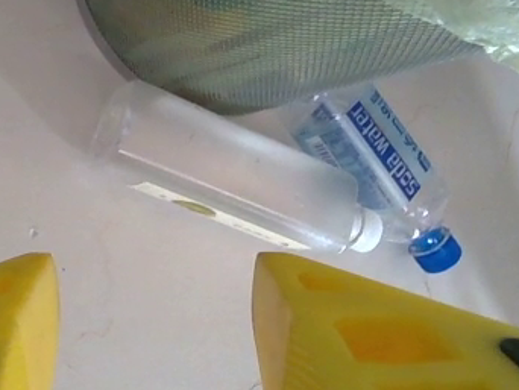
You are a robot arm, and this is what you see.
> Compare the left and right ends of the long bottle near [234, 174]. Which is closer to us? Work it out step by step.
Ends: right [380, 240]; left [102, 114]
Axis, left to right (right, down, forward): [0.82, 0.36, 0.44]
Result: Left
